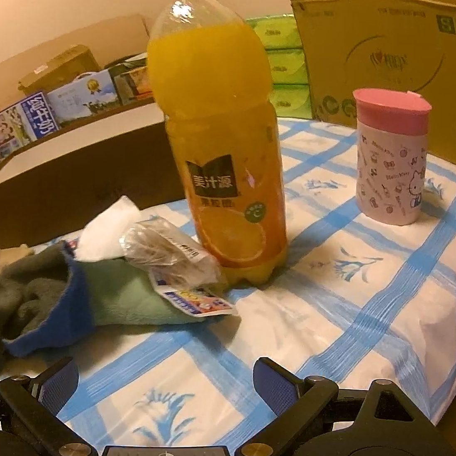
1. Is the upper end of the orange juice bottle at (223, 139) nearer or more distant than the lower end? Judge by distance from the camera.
Nearer.
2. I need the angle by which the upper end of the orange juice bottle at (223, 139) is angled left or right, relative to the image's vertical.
Left by 15°.
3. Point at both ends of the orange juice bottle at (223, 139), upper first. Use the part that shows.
(177, 0) and (256, 285)
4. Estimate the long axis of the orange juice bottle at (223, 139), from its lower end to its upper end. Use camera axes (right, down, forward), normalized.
(-0.20, -0.84, -0.51)
